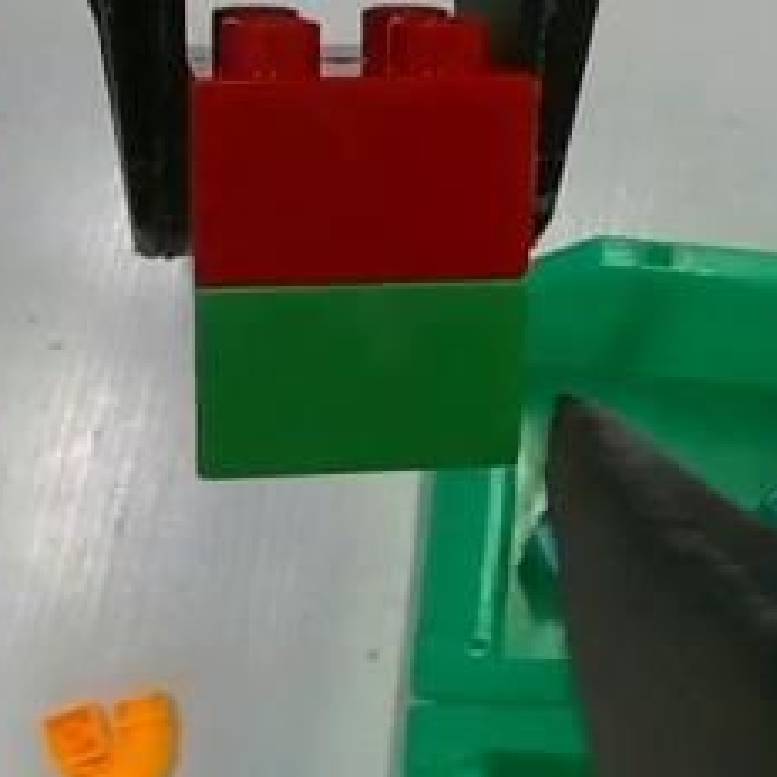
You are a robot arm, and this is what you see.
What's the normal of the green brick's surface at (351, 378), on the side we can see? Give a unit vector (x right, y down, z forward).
[0.19, 0.36, -0.91]

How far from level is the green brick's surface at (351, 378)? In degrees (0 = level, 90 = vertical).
40°

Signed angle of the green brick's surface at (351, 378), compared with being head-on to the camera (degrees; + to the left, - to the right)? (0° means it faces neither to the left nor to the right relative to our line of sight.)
-10

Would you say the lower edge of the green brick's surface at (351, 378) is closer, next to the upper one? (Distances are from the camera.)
no

